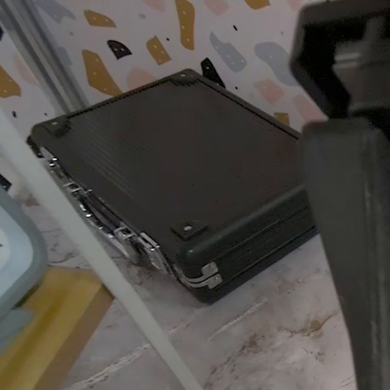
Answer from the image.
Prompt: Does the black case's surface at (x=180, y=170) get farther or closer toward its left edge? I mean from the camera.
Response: farther

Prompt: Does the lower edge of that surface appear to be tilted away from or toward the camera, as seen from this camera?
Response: toward

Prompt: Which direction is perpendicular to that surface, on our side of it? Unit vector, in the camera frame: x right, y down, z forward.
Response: [-0.30, -0.81, -0.51]

